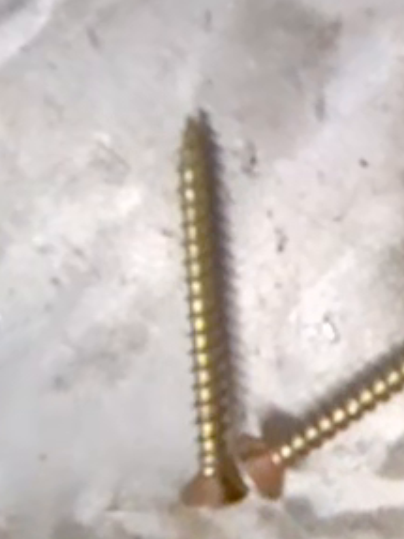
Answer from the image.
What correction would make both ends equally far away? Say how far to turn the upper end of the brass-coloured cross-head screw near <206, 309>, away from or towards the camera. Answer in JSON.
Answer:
{"turn": "away", "degrees": 11}
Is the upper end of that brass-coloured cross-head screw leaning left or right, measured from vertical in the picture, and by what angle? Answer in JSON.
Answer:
{"direction": "left", "degrees": 4}
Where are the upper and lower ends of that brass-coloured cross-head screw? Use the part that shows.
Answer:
<192, 113> and <220, 506>
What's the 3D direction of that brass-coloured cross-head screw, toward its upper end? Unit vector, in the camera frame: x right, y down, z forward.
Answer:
x=-0.07, y=-0.98, z=-0.16
